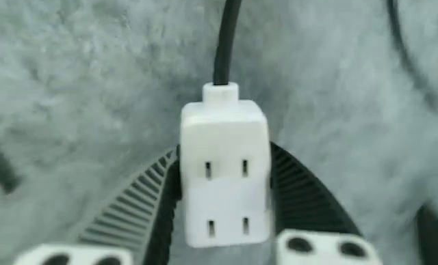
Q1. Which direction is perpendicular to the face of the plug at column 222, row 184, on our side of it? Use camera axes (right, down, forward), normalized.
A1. [0.04, 0.24, -0.97]

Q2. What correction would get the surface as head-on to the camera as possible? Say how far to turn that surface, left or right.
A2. turn it left by 3°

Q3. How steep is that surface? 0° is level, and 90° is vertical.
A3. 15°

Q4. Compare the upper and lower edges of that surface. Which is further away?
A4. the lower edge

